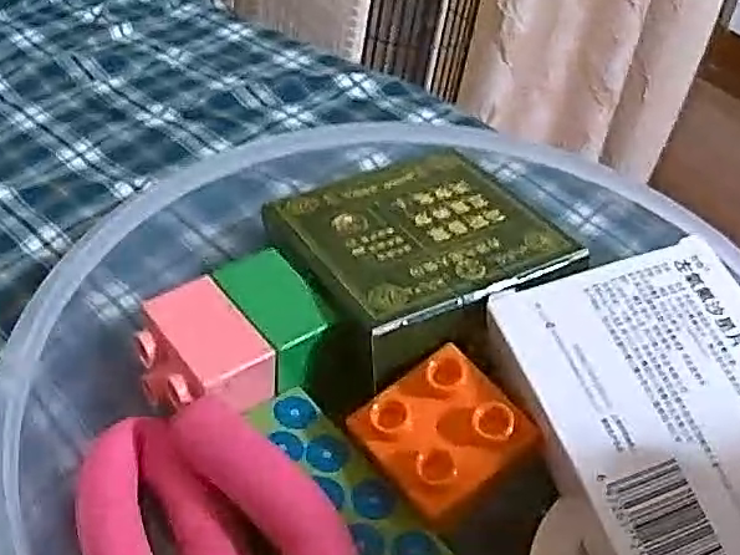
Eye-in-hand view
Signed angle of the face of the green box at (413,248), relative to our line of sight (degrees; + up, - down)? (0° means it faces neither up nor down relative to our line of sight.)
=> 55
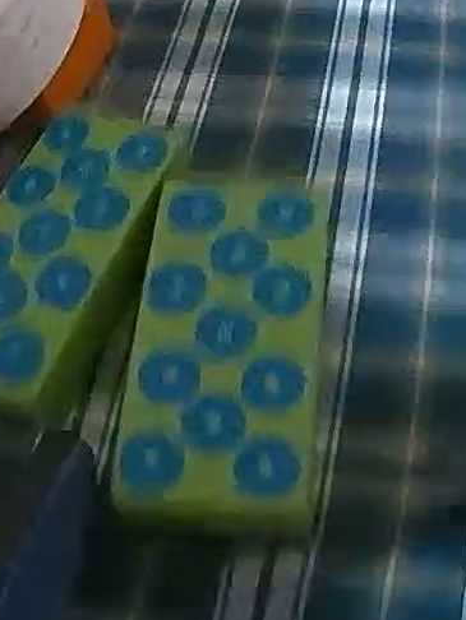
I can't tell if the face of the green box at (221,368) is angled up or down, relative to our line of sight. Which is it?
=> up
